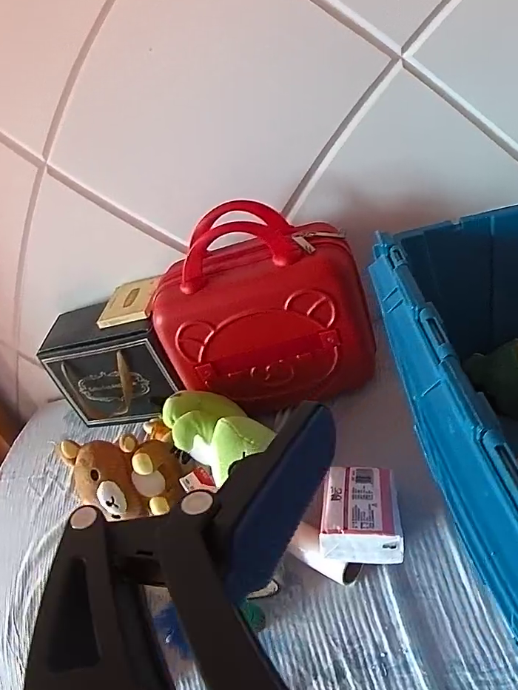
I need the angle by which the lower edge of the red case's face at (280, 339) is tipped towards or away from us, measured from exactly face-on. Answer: away from us by 36 degrees
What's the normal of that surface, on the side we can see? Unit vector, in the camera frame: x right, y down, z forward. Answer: [-0.02, 0.59, -0.81]
